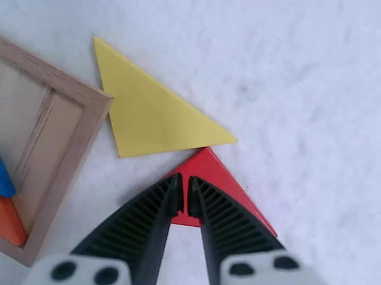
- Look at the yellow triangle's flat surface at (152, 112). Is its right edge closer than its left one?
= yep
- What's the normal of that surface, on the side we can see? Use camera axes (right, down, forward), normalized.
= [-0.10, 0.18, -0.98]
